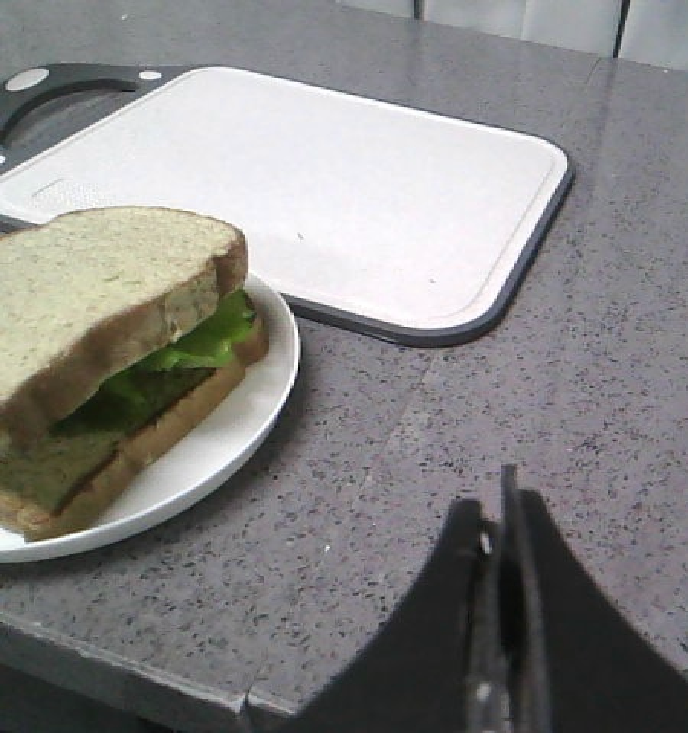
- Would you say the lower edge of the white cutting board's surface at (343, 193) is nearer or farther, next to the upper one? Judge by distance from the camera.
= Nearer.
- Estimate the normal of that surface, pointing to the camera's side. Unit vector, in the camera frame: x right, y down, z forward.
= (-0.04, -0.74, -0.67)
